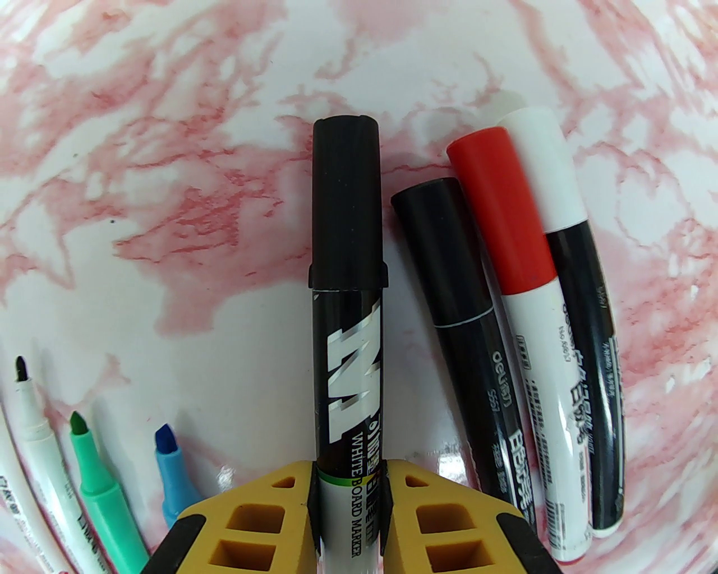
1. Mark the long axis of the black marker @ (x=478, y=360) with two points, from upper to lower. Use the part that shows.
(x=423, y=183) and (x=512, y=535)
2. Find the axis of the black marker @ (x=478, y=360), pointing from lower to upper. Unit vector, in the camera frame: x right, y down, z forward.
(-0.31, -0.95, -0.04)
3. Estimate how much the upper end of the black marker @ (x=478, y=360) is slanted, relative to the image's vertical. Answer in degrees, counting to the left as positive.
14
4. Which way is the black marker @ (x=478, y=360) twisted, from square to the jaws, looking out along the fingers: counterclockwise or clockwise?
Counterclockwise
